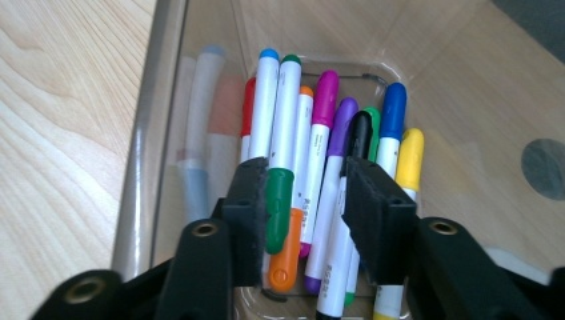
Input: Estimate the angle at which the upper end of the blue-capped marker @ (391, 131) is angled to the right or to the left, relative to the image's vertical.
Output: 8° to the right
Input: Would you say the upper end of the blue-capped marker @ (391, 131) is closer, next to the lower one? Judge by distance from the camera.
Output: no
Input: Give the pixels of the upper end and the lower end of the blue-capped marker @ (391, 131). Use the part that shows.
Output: (398, 83) and (385, 177)
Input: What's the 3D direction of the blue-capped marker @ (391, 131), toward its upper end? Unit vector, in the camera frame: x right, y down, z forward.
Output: [0.22, -0.94, 0.25]
